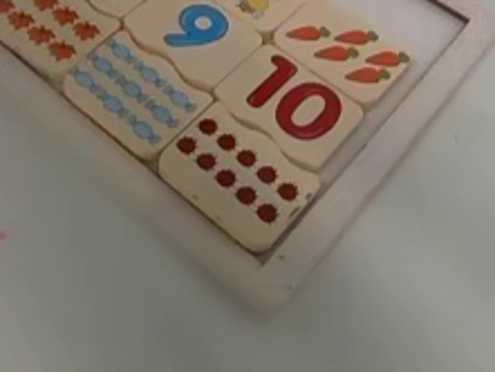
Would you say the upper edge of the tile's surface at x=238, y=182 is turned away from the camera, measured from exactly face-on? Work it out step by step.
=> Normal (right, down, forward): x=0.16, y=-0.53, z=-0.83
Result: Yes
